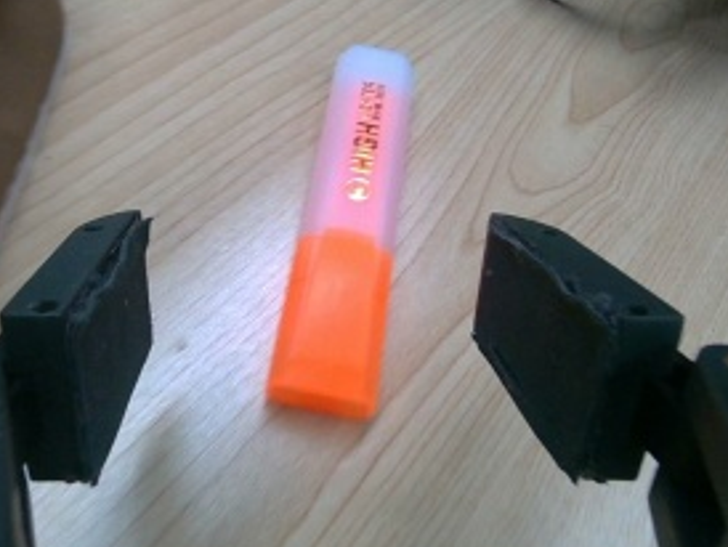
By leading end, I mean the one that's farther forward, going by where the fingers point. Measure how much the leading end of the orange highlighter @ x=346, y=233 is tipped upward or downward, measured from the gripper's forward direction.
Upward by 38 deg
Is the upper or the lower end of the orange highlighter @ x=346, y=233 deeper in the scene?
The upper end
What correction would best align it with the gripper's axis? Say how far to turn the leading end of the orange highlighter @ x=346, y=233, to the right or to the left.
Turn it to the left by 14 deg
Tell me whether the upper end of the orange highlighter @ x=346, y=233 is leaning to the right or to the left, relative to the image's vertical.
To the right
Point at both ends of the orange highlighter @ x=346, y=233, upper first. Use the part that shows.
x=376, y=47 and x=317, y=411
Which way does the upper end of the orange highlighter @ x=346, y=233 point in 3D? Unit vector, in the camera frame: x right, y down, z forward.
x=0.11, y=-0.81, z=0.57
